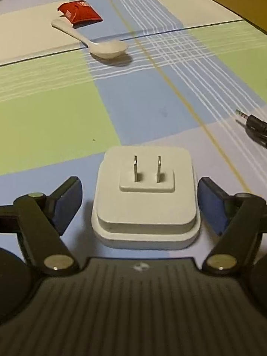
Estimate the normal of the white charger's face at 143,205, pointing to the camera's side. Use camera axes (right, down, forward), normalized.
x=-0.04, y=-0.50, z=-0.86

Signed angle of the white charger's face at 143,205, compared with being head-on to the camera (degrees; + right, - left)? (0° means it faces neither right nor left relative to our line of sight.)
-1

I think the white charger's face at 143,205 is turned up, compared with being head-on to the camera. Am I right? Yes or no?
yes

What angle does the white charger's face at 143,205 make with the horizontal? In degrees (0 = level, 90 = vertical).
3°

